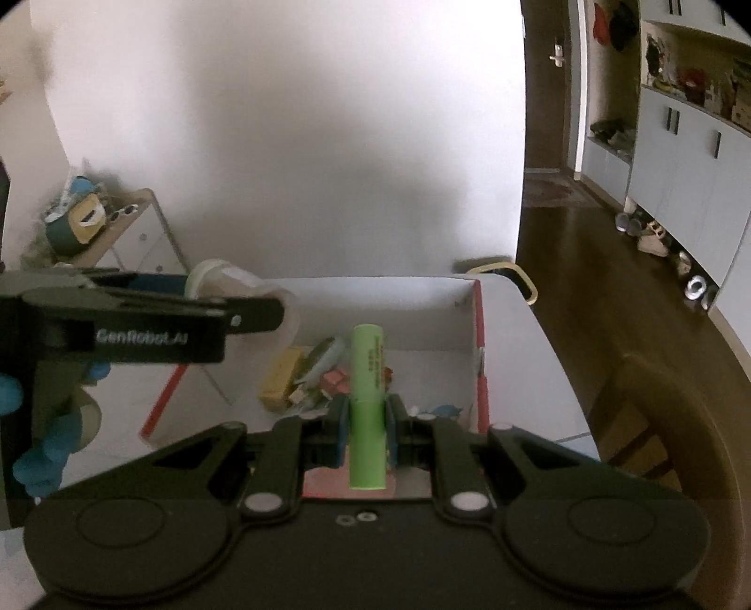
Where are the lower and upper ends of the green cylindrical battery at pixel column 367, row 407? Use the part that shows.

column 368, row 489 and column 367, row 324

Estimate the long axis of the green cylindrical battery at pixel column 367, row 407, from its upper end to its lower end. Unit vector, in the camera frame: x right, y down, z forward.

[0.02, 0.77, -0.64]

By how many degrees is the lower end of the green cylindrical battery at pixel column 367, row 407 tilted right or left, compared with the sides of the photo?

0 degrees

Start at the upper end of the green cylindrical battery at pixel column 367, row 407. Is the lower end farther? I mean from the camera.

no

